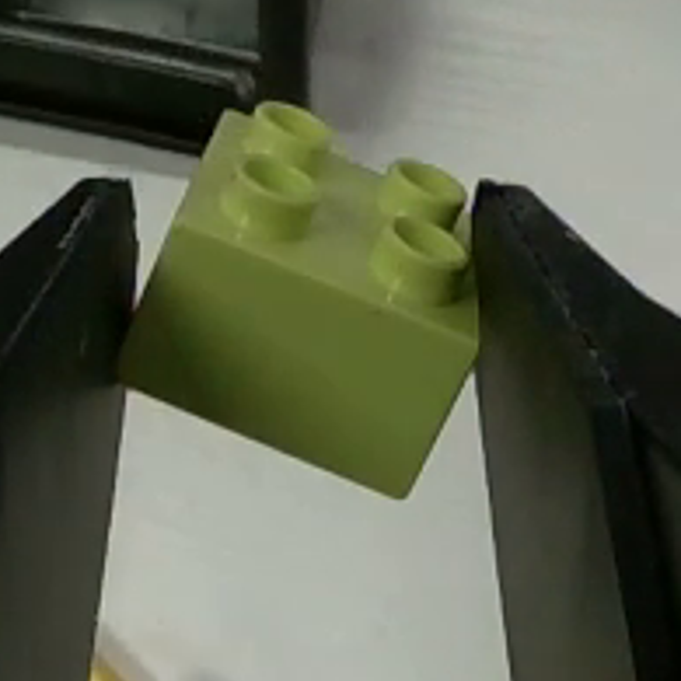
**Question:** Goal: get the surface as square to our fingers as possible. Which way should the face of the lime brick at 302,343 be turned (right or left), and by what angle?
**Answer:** Turn it 10 degrees right.

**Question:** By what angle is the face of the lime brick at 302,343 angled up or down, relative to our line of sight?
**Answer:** 32 degrees down.

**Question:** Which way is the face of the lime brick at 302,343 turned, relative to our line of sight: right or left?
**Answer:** Left.

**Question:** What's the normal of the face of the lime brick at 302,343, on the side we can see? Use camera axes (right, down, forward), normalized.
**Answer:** x=-0.14, y=0.52, z=-0.84

